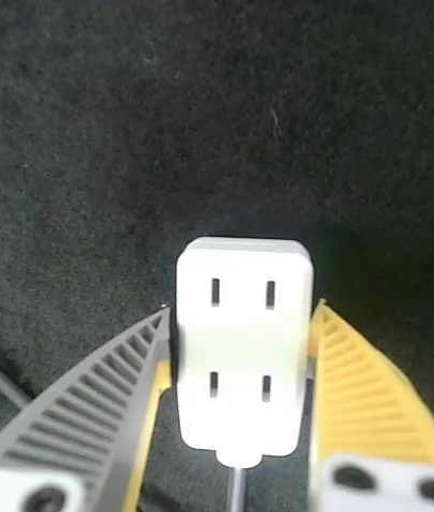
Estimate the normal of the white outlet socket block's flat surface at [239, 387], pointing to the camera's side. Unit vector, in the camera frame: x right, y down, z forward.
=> [-0.14, 0.24, -0.96]
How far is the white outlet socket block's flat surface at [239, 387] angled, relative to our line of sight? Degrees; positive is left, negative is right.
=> 6
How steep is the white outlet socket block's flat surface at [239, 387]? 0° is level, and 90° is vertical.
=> 7°
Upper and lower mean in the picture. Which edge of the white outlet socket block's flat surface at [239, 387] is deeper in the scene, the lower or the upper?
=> lower
